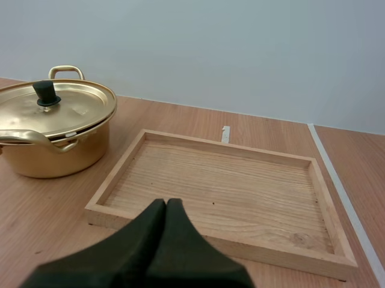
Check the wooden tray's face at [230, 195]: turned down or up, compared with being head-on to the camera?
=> Up
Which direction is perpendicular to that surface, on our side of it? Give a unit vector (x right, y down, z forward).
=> [0.07, -0.81, -0.58]
